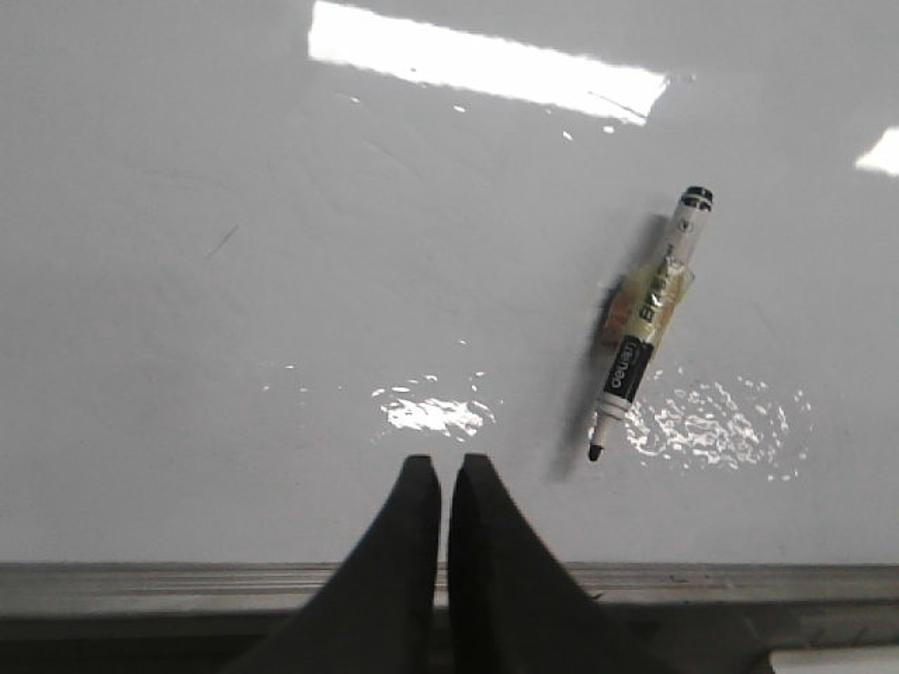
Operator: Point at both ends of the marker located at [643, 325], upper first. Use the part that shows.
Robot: [698, 186] and [591, 460]
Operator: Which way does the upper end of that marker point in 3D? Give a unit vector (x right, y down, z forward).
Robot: [0.39, -0.92, 0.08]
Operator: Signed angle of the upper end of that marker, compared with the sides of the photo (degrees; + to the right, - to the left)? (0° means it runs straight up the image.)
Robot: 21
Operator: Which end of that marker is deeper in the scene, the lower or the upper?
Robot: the upper end
